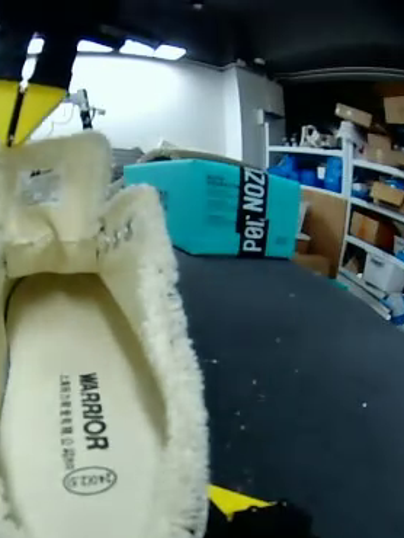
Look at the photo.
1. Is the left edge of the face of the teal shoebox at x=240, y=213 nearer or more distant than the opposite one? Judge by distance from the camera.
Nearer
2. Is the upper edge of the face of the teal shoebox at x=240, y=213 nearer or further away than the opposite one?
Nearer
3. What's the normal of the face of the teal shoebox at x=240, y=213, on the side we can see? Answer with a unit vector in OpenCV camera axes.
[0.48, 0.30, -0.82]
